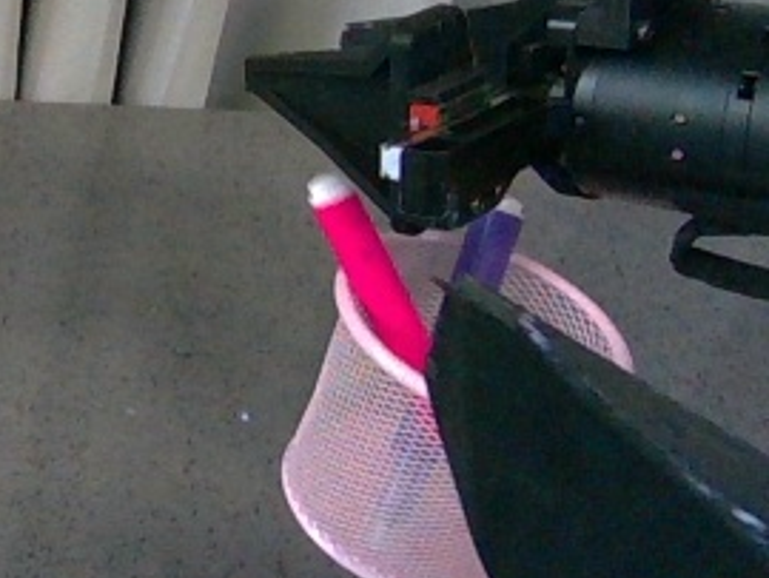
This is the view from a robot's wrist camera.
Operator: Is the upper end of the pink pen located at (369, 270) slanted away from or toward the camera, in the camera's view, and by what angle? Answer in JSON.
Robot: {"direction": "toward", "degrees": 30}
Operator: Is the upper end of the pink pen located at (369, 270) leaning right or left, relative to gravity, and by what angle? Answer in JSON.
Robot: {"direction": "left", "degrees": 37}
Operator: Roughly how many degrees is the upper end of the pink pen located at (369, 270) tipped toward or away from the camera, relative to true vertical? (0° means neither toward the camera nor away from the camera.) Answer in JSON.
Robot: {"direction": "toward", "degrees": 3}
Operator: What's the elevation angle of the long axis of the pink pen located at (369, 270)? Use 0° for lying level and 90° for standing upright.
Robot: 53 degrees
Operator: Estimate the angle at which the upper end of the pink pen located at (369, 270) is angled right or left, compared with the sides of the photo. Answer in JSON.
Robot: {"direction": "left", "degrees": 27}
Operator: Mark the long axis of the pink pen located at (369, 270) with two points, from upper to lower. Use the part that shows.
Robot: (321, 174) and (420, 371)
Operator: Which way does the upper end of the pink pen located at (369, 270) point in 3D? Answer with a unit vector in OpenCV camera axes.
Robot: [-0.35, -0.79, -0.50]
